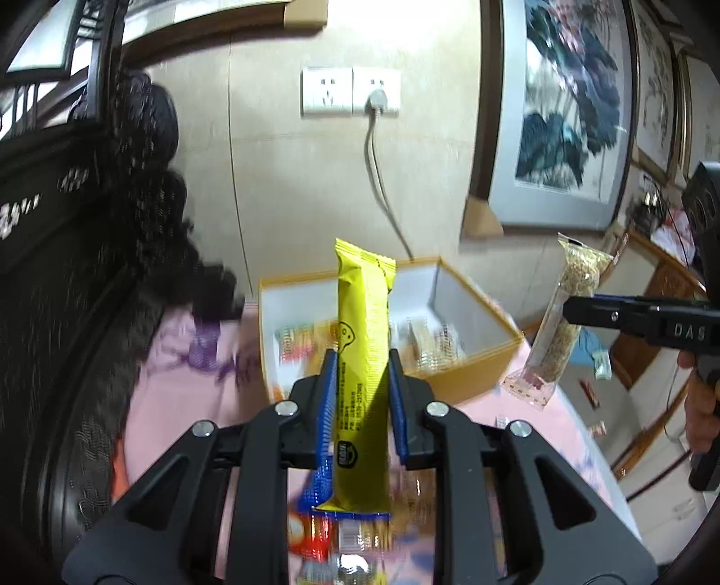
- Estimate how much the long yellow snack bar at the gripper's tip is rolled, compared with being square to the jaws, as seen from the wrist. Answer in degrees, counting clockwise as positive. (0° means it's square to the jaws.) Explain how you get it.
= Ends: upper [364, 239]; lower [360, 513]
Axis, lower to upper (right, down, forward): [0.01, -0.91, 0.41]
Fingers: [-0.01, -0.28, 0.96]
Result: 1
